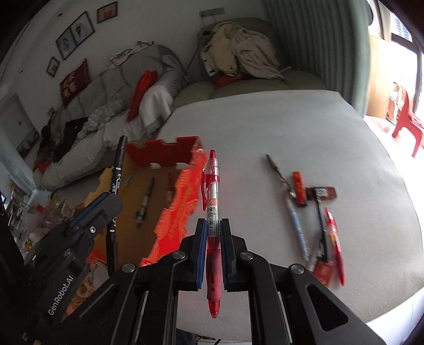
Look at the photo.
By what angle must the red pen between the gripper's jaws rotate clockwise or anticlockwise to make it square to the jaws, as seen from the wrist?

turn it 4° clockwise

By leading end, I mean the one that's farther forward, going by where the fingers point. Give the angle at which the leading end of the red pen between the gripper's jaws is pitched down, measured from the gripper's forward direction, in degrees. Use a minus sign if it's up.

-51

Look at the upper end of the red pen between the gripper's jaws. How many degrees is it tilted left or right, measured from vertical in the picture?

3° left

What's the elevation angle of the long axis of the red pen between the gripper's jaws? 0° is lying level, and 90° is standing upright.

15°

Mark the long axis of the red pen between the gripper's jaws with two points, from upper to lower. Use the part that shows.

column 209, row 150 and column 217, row 317

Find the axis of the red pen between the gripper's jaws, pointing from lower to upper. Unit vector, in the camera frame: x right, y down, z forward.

(-0.04, -0.89, 0.45)

